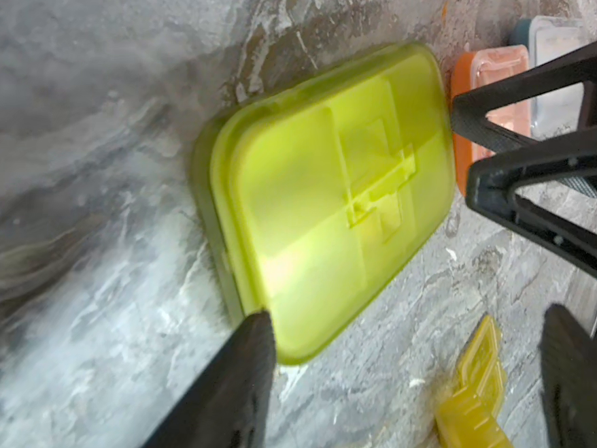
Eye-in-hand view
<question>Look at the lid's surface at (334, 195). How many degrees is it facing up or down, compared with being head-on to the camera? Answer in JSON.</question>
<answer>{"direction": "down", "degrees": 12}</answer>
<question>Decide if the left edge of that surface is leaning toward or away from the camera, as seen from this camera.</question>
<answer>Toward</answer>
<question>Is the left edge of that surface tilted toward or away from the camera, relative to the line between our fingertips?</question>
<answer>Toward</answer>
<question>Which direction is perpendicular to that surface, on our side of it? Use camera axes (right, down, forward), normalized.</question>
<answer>x=0.63, y=0.19, z=-0.75</answer>
